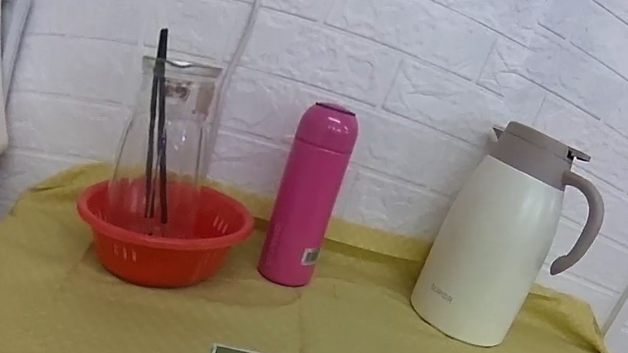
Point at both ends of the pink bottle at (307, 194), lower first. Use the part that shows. (282, 284) and (334, 105)
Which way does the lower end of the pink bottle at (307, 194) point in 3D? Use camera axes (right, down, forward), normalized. [-0.26, 0.95, 0.18]
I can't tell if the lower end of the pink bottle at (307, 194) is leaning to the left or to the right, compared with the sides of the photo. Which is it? left
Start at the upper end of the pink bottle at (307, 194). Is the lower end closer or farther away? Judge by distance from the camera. farther away
